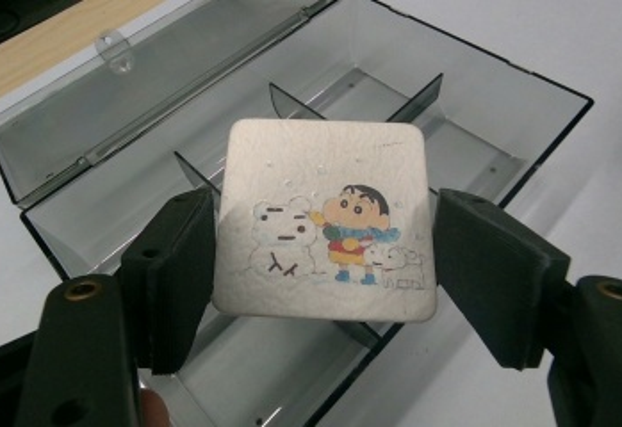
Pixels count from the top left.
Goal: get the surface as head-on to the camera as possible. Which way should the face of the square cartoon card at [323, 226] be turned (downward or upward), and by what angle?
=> turn it 19° down
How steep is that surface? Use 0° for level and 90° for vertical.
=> 10°
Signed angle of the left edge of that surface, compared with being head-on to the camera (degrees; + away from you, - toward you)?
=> -3
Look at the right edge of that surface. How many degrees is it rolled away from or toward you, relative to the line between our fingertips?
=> 1° toward
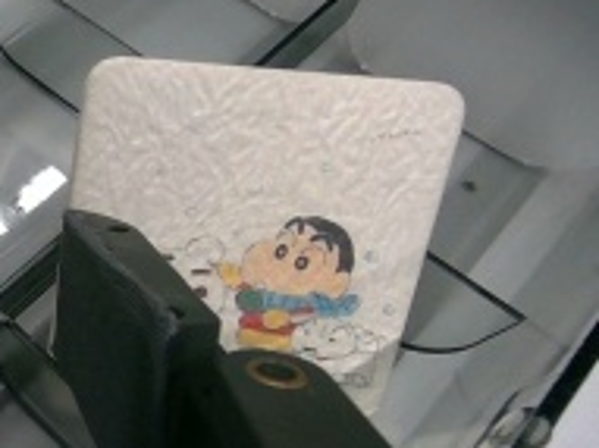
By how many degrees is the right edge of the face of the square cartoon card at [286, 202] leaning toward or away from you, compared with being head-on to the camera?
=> 26° away
